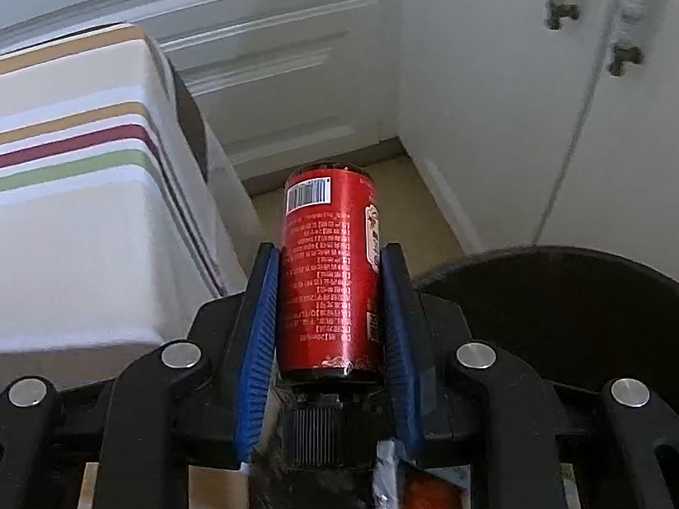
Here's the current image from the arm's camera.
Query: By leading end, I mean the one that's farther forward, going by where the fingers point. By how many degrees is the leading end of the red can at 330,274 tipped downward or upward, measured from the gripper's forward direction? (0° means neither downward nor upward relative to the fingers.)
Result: 41 degrees up.
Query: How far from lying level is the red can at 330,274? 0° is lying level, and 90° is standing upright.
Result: 12 degrees.
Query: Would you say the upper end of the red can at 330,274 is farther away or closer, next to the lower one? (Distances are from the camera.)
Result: Farther away.
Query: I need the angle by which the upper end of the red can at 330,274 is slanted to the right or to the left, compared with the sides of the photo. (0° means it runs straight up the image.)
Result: 1 degree right.
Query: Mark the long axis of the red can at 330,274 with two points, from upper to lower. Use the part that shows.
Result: 331,165 and 329,383
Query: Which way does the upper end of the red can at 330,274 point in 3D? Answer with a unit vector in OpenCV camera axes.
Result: (0.00, -0.93, 0.36)
